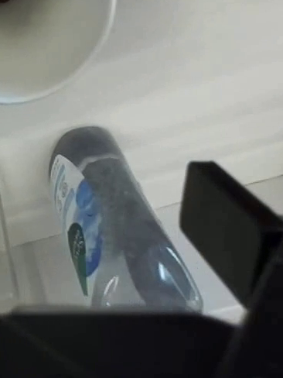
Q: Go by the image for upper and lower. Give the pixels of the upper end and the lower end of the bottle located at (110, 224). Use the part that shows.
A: (69, 131) and (155, 327)
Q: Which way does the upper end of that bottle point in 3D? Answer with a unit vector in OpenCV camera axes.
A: x=-0.31, y=-0.62, z=0.72
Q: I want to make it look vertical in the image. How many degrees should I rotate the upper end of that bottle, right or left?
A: turn it right by 24°
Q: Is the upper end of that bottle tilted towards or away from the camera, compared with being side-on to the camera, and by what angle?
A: away by 46°
